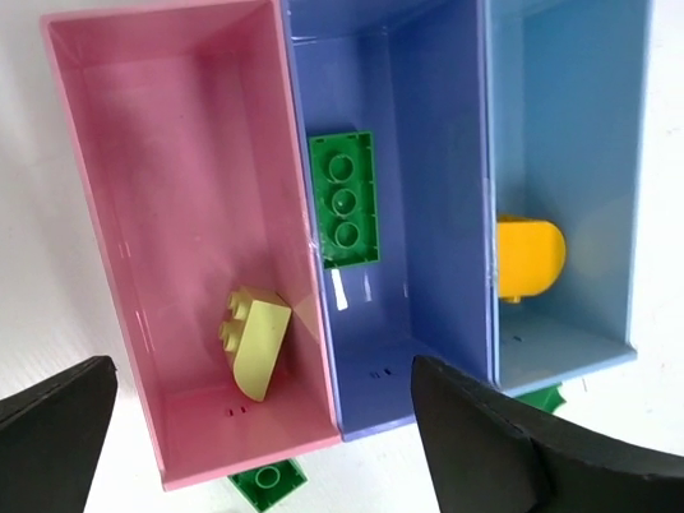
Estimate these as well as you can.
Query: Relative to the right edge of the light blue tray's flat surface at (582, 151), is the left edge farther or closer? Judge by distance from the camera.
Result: Farther
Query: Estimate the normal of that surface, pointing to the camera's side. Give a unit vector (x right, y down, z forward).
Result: [-0.91, 0.20, -0.35]
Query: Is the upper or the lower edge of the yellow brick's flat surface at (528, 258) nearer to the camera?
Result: Upper
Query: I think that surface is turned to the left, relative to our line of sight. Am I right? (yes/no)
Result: No
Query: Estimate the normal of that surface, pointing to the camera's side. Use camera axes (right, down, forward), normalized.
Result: [0.32, 0.15, -0.93]
